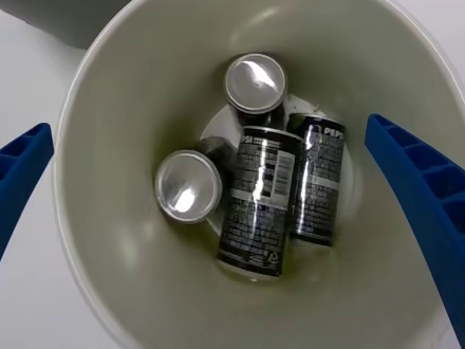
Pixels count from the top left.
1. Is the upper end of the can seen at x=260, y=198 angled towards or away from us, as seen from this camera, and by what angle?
3 deg towards
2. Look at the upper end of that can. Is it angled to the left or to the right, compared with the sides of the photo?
right
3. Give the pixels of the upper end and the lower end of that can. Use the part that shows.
x=273, y=128 and x=245, y=276
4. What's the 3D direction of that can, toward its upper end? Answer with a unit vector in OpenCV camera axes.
(0.23, -0.97, -0.01)
